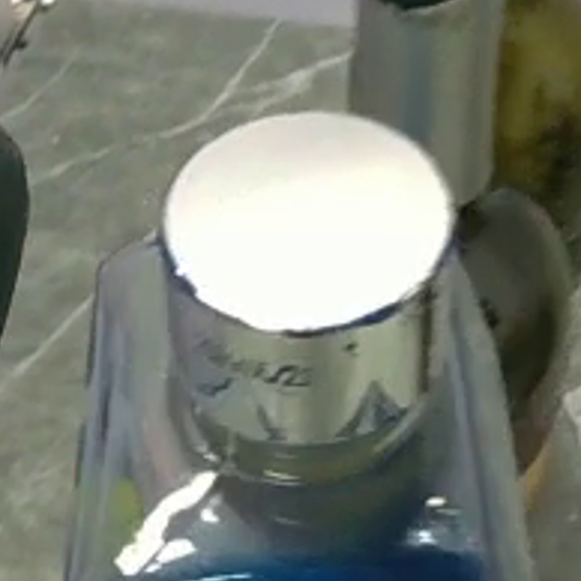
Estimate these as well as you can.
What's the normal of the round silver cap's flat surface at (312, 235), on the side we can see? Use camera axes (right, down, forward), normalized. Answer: [-0.02, -0.58, -0.82]
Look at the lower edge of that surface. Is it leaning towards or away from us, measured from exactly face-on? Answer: towards
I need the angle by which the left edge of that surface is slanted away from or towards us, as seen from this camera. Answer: away by 1 degree
